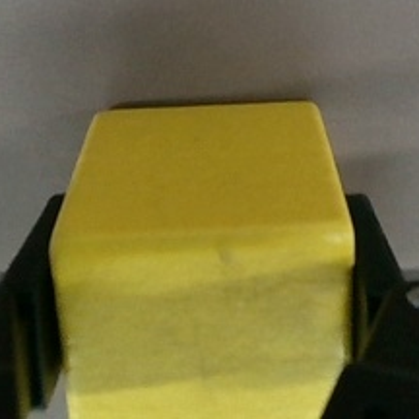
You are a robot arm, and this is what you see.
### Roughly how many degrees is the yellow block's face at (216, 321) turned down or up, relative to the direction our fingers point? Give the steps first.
Normal (right, down, forward): (0.01, 0.55, -0.84)
Fingers: (0.05, -0.43, 0.90)
Result: down by 8°

